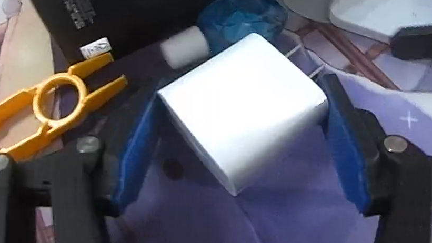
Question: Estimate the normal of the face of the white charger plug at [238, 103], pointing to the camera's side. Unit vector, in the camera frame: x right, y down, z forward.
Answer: (-0.04, -0.39, -0.92)

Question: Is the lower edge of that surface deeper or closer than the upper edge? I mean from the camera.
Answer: closer

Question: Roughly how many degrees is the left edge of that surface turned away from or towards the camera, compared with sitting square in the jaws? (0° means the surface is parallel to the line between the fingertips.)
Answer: 1 degree towards the camera

